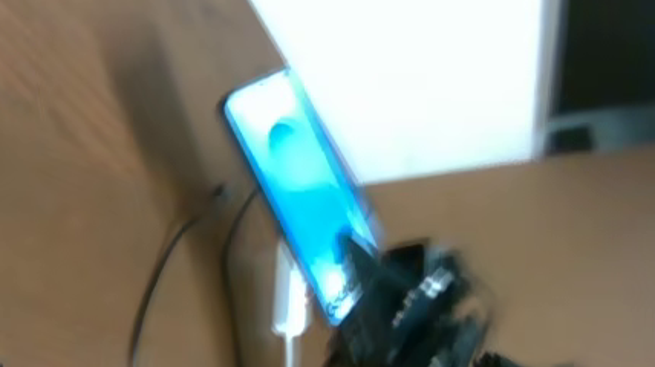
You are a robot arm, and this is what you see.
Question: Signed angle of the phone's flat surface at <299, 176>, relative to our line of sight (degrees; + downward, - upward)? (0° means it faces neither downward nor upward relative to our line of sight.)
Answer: -7

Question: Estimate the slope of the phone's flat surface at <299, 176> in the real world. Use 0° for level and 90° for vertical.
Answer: 37°

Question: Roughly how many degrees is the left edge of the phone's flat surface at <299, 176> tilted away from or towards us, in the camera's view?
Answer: 34° towards us

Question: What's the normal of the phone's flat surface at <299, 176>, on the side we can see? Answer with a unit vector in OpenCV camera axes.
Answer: x=0.60, y=-0.09, z=-0.80

